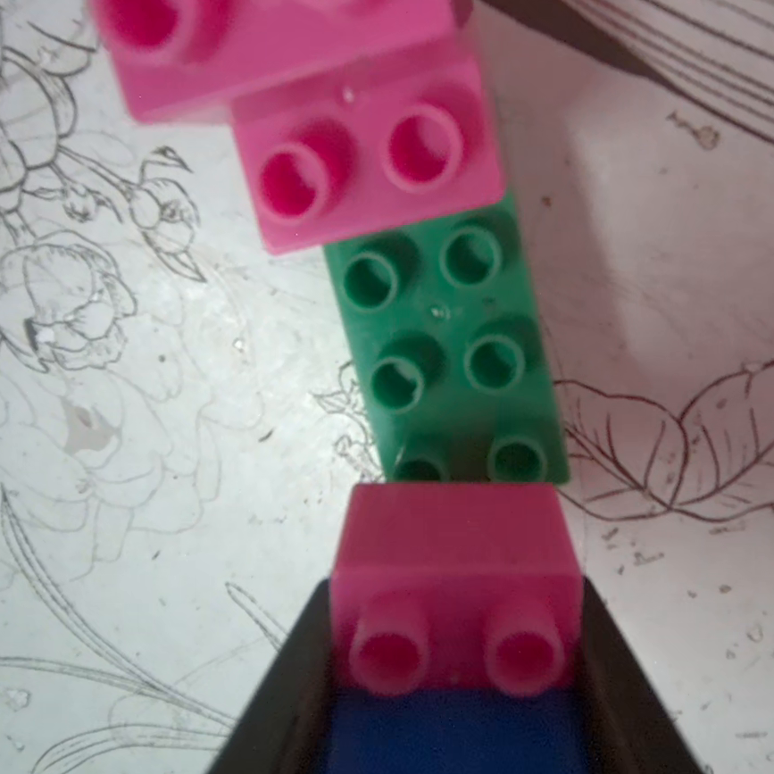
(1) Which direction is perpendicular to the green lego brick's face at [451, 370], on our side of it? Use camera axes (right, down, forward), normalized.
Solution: (-0.19, 0.36, -0.91)
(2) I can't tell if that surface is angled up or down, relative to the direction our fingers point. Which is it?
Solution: Up.
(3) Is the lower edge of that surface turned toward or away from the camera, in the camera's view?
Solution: Away from the camera.
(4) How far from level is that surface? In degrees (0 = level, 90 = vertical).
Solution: 2°.
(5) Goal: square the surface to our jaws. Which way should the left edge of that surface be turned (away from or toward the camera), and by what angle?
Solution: Turn it toward the camera by 5°.
